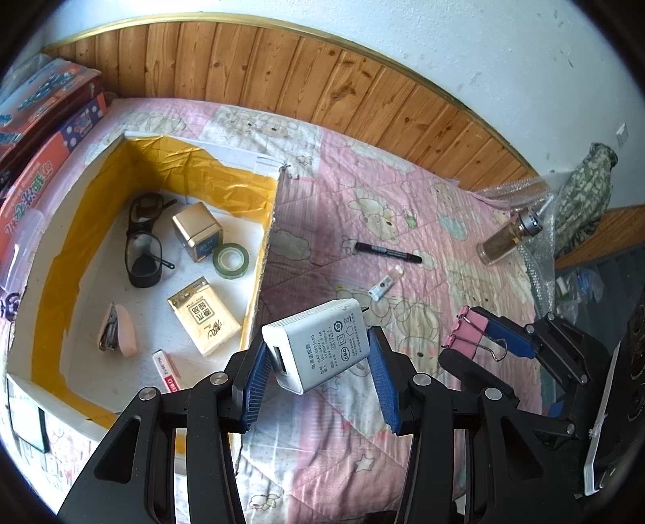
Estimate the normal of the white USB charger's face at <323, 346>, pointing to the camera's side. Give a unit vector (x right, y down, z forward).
(0.59, -0.23, -0.78)
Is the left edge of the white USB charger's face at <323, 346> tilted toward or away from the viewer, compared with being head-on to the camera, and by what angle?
toward by 36°
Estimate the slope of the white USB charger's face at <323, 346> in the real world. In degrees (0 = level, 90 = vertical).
19°
